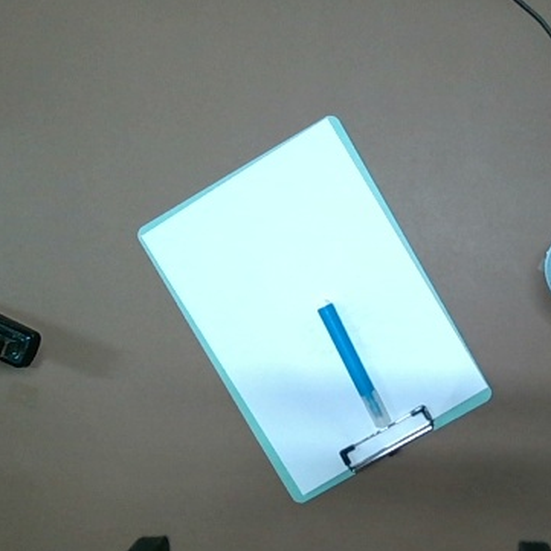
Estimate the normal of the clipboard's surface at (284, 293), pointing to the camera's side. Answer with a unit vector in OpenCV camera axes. [-0.22, -0.04, -0.98]
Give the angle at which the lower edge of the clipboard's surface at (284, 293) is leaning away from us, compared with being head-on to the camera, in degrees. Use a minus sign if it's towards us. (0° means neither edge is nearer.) 0
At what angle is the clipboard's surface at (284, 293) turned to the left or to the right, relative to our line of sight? 12° to the left
